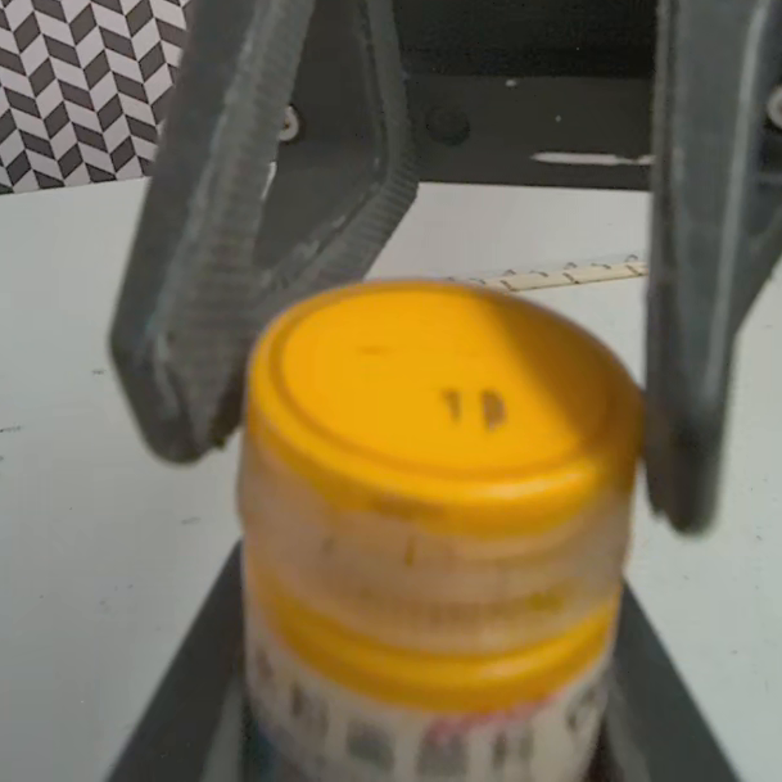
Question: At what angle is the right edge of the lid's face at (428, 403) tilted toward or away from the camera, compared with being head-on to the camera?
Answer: Away by 6°

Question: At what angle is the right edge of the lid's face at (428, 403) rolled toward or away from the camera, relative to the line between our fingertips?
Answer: Away by 2°

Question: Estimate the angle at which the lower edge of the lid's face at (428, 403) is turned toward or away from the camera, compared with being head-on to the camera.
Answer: Toward by 51°

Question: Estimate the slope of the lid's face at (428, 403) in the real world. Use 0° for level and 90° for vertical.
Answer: 12°

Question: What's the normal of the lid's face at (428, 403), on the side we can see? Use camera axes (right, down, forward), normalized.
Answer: (0.04, -0.78, -0.63)

